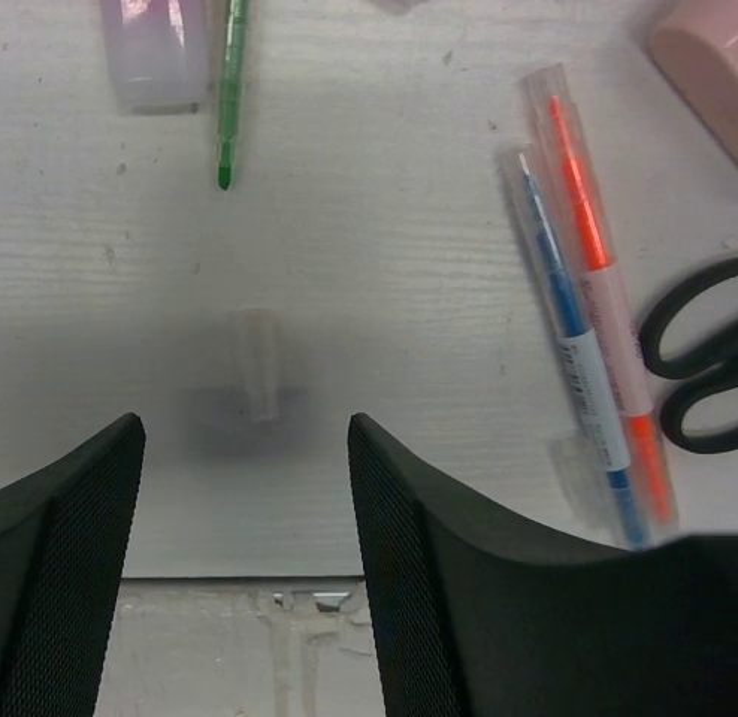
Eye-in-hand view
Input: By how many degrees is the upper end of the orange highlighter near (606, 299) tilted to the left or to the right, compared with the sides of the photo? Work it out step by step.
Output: Ends: upper (543, 69); lower (668, 535)
Result: left by 15°
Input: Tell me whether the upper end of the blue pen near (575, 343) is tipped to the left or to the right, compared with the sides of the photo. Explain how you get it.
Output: Ends: upper (511, 151); lower (643, 548)
Result: left
